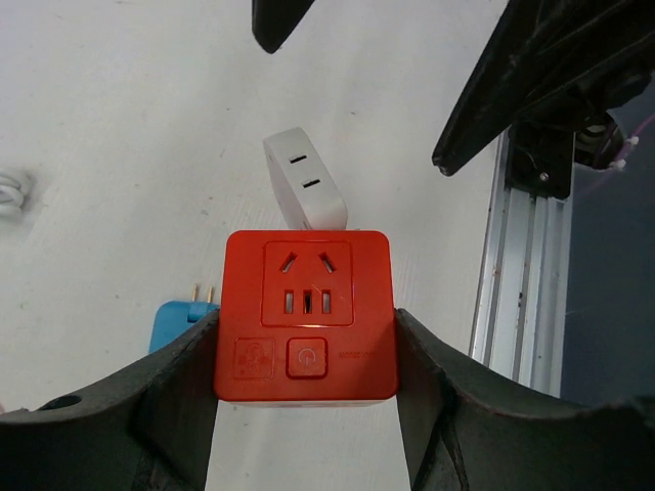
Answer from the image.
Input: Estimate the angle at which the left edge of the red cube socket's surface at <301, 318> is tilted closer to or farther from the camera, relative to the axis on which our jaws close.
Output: 1 degree closer to the camera.
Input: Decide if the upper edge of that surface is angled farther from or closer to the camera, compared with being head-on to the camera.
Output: Farther from the camera.
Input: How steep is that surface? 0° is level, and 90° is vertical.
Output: 10 degrees.
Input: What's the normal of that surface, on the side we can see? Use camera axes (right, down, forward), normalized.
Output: x=0.02, y=-0.42, z=-0.91
